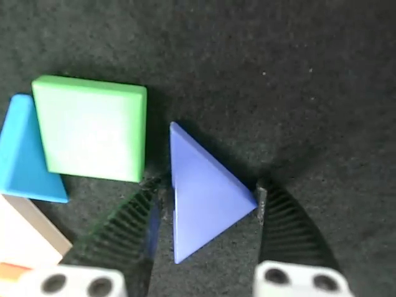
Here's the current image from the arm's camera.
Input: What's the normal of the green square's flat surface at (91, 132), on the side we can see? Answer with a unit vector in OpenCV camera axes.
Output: (-0.07, 0.51, -0.86)
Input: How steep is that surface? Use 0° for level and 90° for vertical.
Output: 2 deg
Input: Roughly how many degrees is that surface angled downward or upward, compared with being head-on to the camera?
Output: Down by 30 deg
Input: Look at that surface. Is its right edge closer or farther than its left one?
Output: Closer
